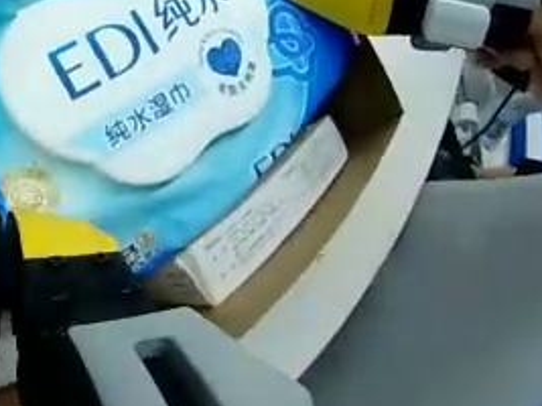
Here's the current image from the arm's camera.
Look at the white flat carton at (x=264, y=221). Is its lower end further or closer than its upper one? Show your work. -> Ends: lower (x=176, y=303); upper (x=339, y=127)
Axis, upper to lower (right, down, forward): x=-0.51, y=0.54, z=-0.67
Result: closer
